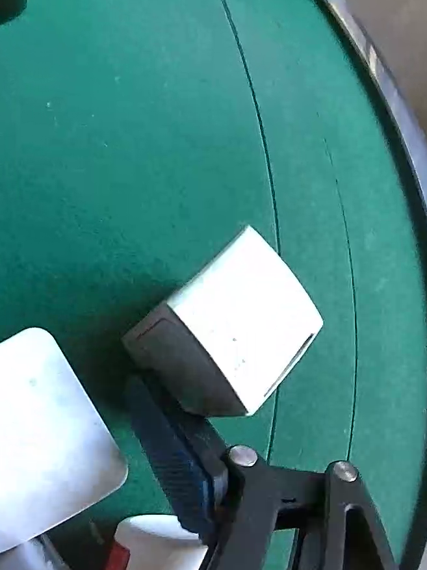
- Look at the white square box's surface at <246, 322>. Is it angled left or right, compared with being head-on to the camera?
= right
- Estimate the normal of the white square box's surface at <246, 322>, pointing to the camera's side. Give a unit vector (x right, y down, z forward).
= x=0.44, y=-0.33, z=-0.84
